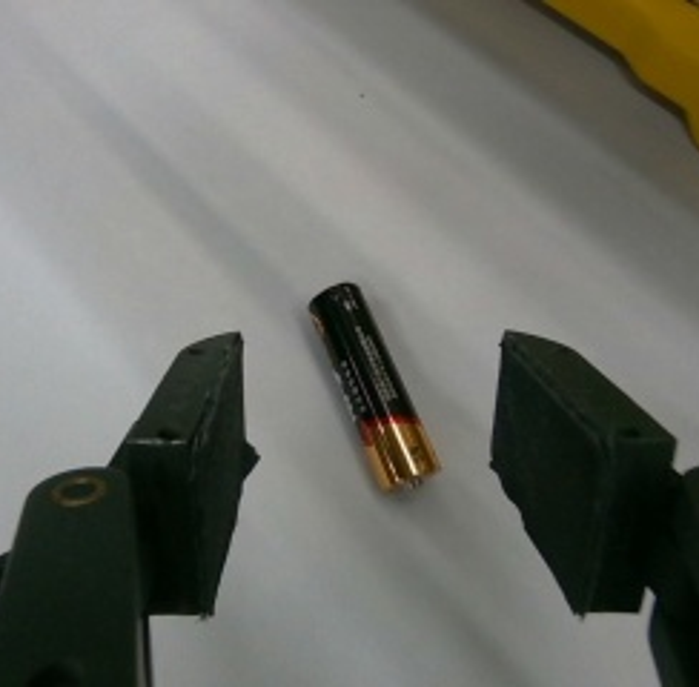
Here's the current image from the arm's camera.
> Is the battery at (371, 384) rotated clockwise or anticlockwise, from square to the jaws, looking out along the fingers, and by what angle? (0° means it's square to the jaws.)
25 degrees anticlockwise.
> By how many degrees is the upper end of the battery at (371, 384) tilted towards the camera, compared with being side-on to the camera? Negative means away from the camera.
-13
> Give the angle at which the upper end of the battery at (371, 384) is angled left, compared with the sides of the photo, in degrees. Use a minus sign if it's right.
22
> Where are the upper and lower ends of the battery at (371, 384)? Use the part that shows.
(331, 286) and (412, 485)
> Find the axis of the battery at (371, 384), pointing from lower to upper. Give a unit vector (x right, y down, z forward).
x=-0.36, y=-0.89, z=0.30
